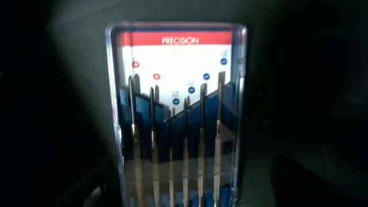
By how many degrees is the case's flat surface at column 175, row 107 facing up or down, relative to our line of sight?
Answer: down by 12 degrees
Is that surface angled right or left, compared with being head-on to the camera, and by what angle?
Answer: right by 6 degrees
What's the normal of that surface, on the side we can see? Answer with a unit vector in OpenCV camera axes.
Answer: x=0.15, y=0.19, z=-0.97
